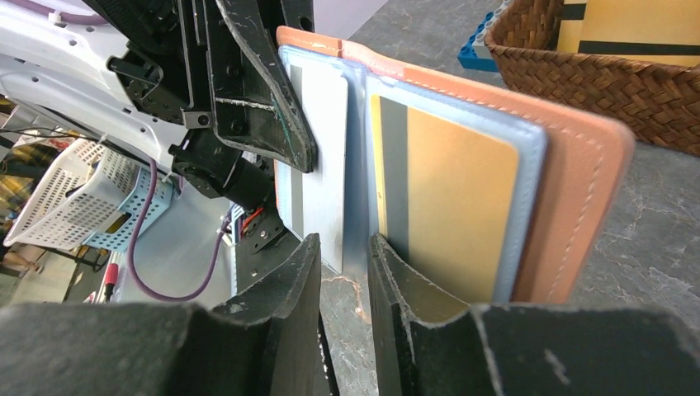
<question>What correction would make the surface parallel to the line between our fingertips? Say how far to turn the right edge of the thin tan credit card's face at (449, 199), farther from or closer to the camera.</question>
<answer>turn it farther from the camera by 55°</answer>
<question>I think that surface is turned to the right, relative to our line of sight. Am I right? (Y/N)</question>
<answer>N</answer>
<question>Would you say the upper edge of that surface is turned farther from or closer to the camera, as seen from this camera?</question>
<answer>closer to the camera</answer>
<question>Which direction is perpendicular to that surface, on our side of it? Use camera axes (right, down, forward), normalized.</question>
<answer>(-0.82, 0.25, -0.52)</answer>
